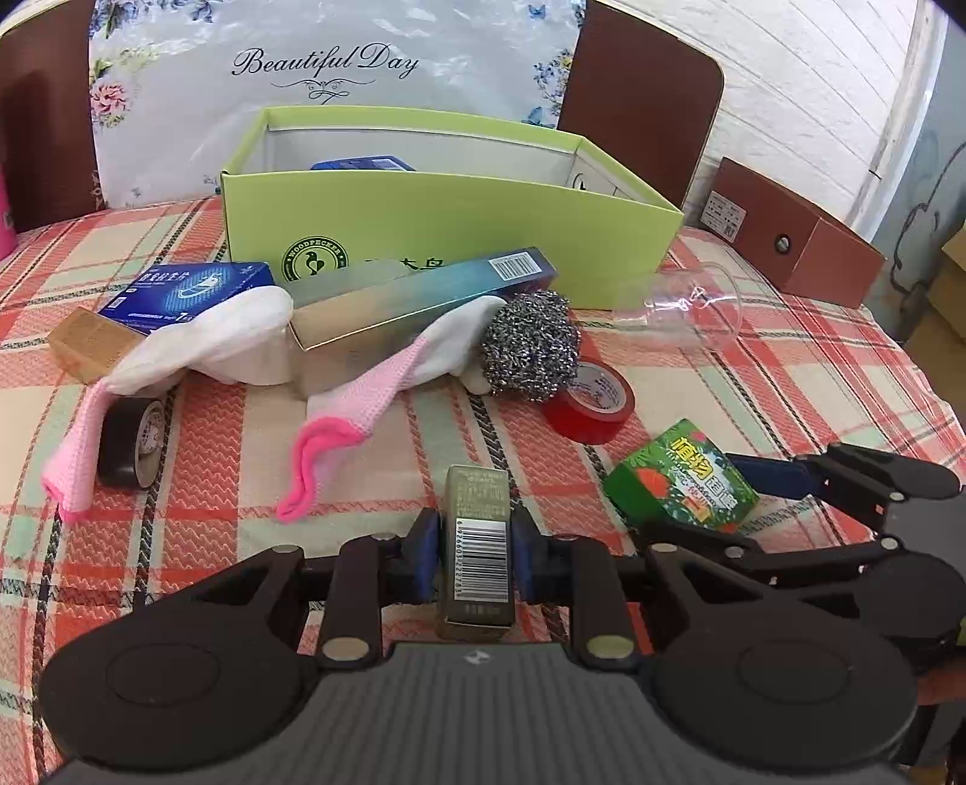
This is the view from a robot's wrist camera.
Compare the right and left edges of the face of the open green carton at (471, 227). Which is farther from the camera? The right edge
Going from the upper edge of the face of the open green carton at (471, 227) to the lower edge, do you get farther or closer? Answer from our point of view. Farther
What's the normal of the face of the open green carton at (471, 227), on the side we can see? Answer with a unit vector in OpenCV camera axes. x=0.27, y=0.76, z=-0.60
